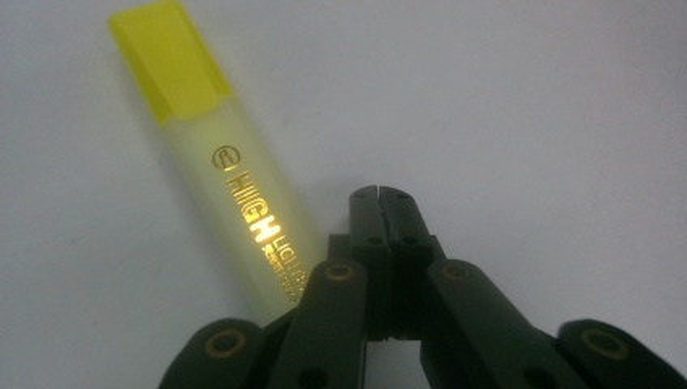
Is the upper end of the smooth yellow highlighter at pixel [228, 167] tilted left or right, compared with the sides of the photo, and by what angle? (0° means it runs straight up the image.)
left by 28 degrees

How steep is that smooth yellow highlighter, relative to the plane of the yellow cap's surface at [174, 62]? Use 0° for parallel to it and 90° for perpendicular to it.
7 degrees

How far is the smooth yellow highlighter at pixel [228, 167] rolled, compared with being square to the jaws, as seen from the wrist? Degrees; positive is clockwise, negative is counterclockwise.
-32

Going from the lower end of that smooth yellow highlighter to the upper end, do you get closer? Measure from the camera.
no

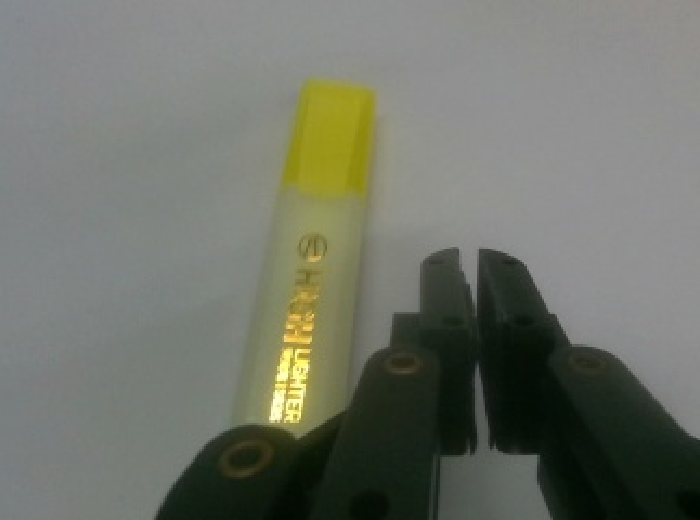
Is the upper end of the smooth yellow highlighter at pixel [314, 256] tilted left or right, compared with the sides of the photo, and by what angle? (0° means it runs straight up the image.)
right by 6 degrees

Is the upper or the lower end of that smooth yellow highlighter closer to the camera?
the lower end

